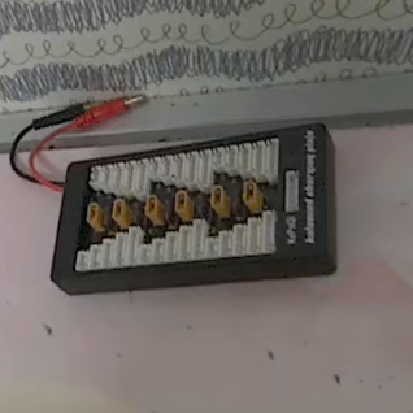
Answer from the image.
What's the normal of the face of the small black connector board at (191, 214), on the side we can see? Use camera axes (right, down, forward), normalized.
x=-0.36, y=-0.47, z=-0.81
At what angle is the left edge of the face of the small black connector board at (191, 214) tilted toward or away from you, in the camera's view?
away by 25°
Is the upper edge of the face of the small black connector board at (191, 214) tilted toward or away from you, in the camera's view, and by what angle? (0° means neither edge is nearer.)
away by 30°
